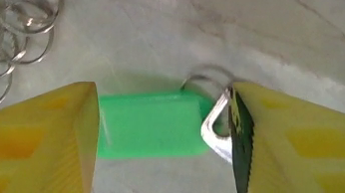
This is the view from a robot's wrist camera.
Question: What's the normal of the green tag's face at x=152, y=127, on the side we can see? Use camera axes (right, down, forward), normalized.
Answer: x=-0.06, y=0.51, z=-0.86

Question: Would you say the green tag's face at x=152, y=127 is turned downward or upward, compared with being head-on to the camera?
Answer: downward

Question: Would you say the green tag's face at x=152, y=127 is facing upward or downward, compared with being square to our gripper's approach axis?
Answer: upward

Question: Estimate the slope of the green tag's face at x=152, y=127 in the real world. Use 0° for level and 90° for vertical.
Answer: 18°

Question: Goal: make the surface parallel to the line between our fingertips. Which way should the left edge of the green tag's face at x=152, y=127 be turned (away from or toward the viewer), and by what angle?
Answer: turn it 5° toward the viewer

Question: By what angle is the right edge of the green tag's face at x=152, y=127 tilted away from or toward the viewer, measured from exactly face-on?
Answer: 8° toward the viewer

